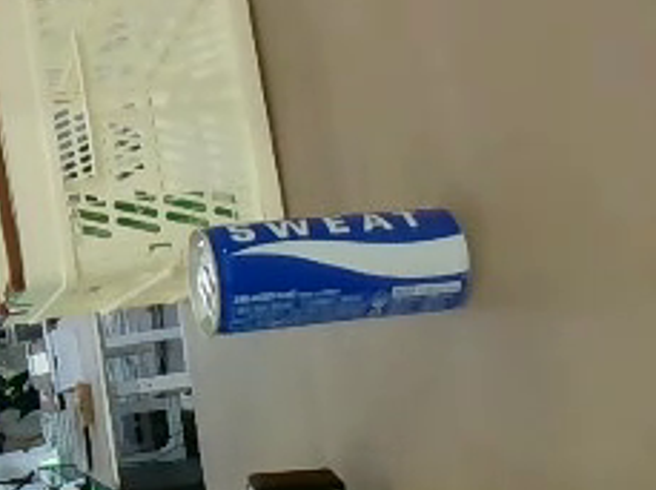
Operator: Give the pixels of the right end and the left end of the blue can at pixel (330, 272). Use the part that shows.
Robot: (469, 258) and (191, 290)
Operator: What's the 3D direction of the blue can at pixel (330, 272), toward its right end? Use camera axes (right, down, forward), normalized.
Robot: (0.94, -0.11, 0.32)
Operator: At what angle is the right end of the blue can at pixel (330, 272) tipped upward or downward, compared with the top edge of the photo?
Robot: 7 degrees up
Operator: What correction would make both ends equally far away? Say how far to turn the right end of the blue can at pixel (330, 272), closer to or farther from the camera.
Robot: turn it 19 degrees closer to the camera
